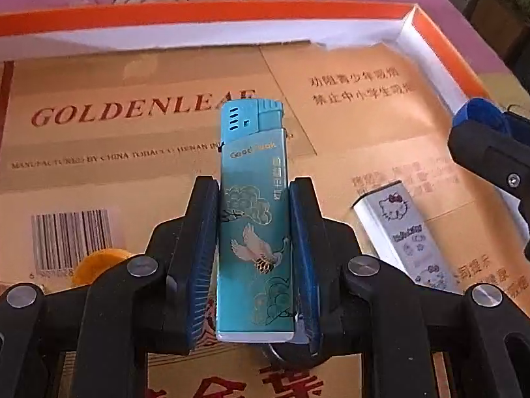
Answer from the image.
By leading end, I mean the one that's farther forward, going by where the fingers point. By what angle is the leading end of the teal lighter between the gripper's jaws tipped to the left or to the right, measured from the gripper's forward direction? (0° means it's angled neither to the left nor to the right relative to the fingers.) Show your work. Ends: upper 254,98; lower 253,342
Axis, lower to upper (right, down, forward): [-0.01, -0.91, 0.42]
Fingers: [-0.03, -0.52, 0.85]
Result: 0°
